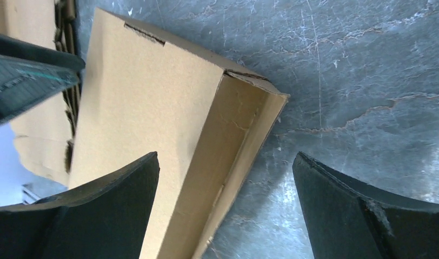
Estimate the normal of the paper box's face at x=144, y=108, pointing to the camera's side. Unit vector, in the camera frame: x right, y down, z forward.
x=-0.61, y=0.07, z=-0.79
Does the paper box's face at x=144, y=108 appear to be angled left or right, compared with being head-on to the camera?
Left.
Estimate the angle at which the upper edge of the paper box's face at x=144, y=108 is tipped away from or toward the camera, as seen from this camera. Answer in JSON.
{"direction": "toward", "degrees": 1}
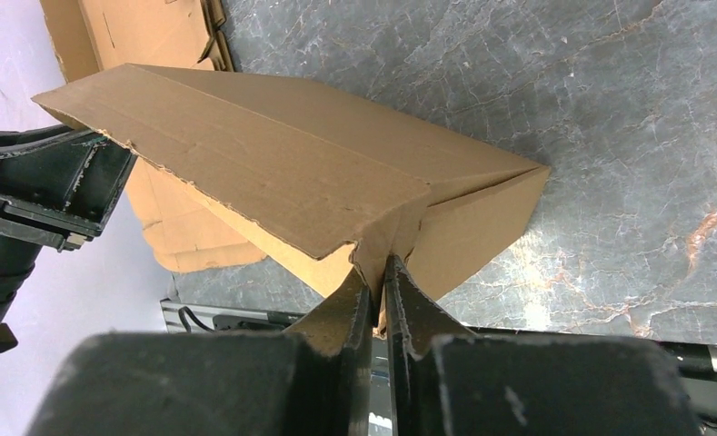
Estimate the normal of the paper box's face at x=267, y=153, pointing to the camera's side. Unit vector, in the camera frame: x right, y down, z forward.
x=-0.11, y=-0.77, z=-0.62
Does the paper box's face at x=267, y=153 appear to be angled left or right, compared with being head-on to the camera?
Left.
